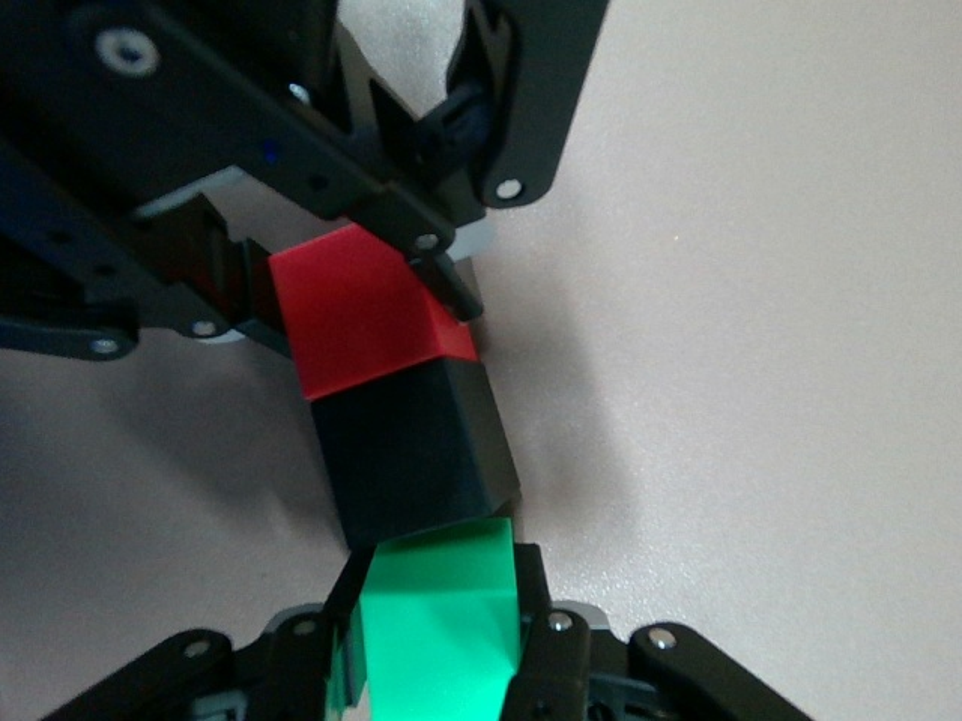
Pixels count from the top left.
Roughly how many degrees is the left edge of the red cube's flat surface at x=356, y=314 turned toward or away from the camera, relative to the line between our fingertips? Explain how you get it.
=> Normal (right, down, forward): [-0.11, -0.04, -0.99]
Line between the fingertips: [1.00, -0.01, 0.00]
Result: 6 degrees away
